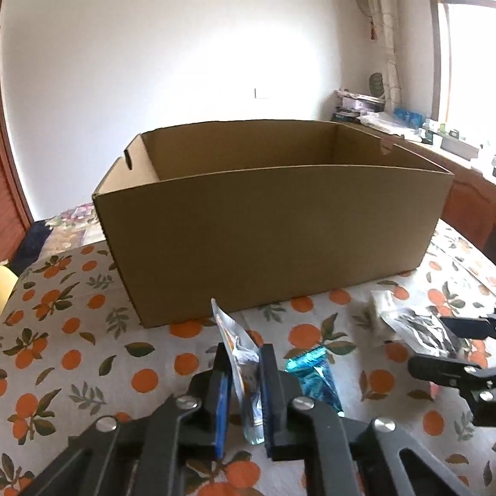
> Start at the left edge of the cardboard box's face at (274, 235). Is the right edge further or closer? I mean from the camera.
Further.
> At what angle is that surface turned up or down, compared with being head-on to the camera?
35° down.
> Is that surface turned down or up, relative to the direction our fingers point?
Down.
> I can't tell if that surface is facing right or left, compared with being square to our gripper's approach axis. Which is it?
Right.
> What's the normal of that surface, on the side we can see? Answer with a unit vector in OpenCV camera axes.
x=0.27, y=0.58, z=-0.77
